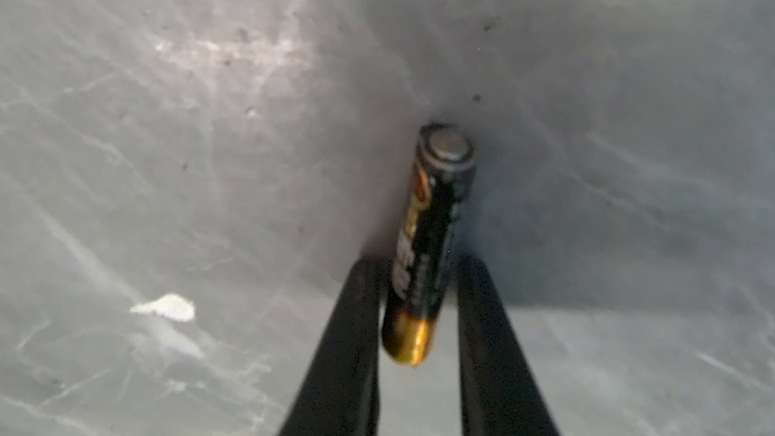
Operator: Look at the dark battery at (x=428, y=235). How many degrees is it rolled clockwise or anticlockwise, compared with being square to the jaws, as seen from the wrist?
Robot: 10° clockwise
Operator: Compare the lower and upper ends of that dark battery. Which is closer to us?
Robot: The upper end
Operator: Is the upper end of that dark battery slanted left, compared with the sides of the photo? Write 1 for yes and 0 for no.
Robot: 0
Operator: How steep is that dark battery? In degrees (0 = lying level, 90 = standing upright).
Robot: 3°
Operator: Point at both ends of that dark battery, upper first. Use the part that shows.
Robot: (x=451, y=125) and (x=401, y=363)
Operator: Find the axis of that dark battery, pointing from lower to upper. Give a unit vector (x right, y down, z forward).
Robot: x=0.14, y=-0.74, z=-0.66
